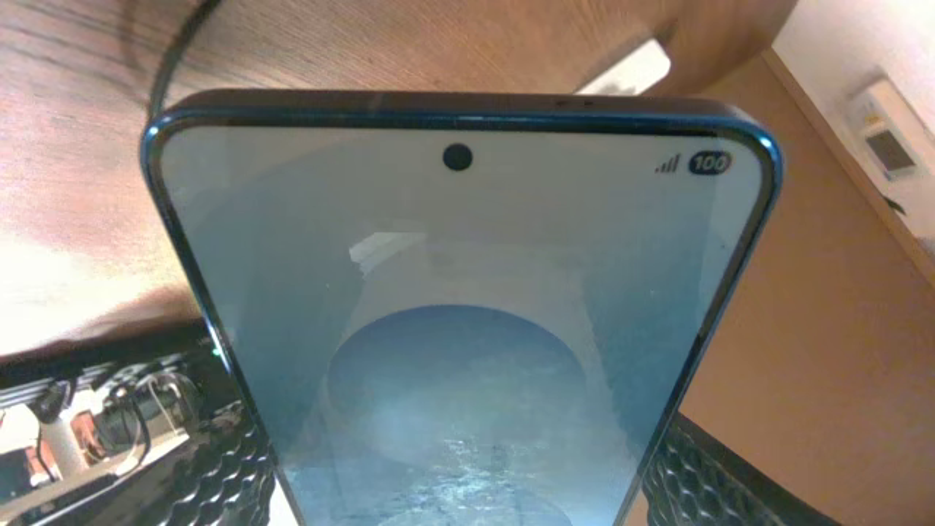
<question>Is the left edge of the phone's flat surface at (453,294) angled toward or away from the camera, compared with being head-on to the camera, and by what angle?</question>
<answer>4 degrees away from the camera.</answer>
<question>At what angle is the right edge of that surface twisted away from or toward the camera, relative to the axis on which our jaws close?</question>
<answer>2 degrees toward the camera.</answer>
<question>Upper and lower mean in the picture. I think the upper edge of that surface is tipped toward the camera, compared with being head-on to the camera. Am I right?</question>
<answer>Yep.</answer>
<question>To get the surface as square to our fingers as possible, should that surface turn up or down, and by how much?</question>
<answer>Turn it 8 degrees up.</answer>
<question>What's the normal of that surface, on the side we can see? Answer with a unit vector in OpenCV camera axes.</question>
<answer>[-0.03, 0.56, -0.83]</answer>
